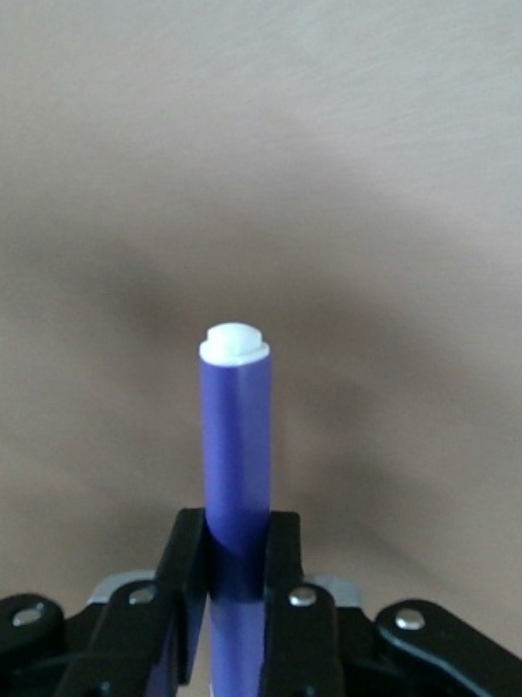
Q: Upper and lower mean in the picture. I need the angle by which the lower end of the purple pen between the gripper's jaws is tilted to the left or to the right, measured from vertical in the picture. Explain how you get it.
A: Ends: lower (238, 696); upper (234, 323)
Result: 1 deg right.
